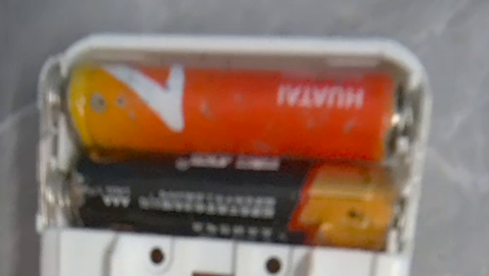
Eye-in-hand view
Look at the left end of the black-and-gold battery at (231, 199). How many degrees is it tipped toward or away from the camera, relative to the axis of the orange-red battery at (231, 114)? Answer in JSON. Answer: {"direction": "none", "degrees": 0}
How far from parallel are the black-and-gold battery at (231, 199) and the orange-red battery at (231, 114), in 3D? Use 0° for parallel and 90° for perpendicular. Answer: 0 deg
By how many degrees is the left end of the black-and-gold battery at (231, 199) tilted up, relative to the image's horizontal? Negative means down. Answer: 3
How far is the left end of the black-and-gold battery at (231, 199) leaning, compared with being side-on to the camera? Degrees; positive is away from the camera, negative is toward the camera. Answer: 8
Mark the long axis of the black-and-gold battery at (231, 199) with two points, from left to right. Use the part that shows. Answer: (70, 190) and (395, 208)
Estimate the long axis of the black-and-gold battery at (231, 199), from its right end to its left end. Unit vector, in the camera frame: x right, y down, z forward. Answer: [-0.99, -0.05, 0.11]
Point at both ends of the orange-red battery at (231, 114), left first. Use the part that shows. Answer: (68, 108) and (398, 120)
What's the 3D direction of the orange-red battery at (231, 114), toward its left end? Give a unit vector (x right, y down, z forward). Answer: [-0.99, -0.05, 0.12]
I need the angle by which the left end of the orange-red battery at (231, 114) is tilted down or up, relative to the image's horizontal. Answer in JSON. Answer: {"direction": "up", "degrees": 2}
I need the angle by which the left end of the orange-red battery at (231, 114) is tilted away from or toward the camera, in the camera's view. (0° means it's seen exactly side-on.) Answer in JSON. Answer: {"direction": "away", "degrees": 9}
